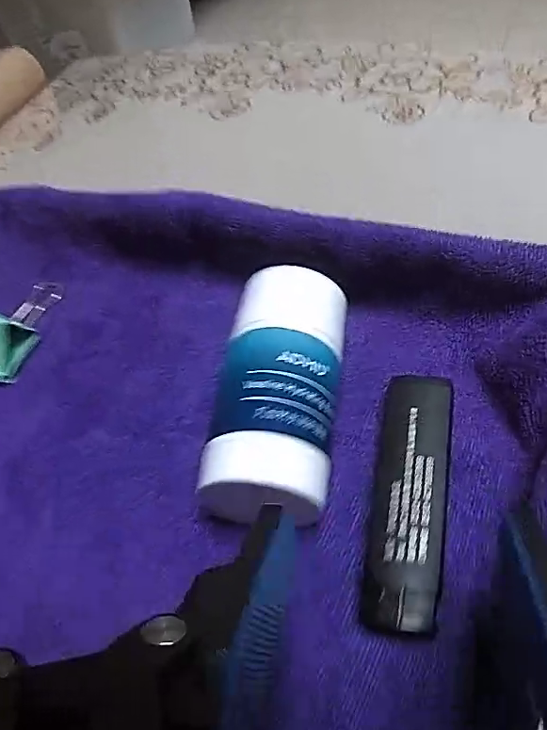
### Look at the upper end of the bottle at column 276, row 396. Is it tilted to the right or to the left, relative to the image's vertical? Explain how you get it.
Ends: upper column 304, row 267; lower column 253, row 525
Result: Right.

